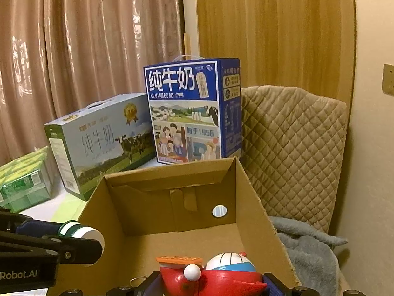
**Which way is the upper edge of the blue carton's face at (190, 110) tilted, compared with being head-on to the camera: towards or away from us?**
towards

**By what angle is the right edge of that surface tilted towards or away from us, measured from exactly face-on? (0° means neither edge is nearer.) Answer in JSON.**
{"direction": "towards", "degrees": 37}

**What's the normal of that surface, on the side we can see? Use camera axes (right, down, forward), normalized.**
x=-0.57, y=0.34, z=-0.75

